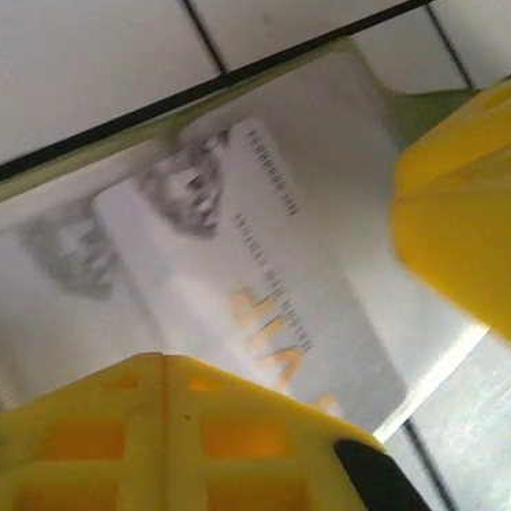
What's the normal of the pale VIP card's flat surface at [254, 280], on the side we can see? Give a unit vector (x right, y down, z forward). (0.52, -0.14, -0.84)
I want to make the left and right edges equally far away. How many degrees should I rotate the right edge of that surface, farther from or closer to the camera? turn it closer to the camera by 32 deg
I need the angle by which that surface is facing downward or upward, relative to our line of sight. up by 6 deg
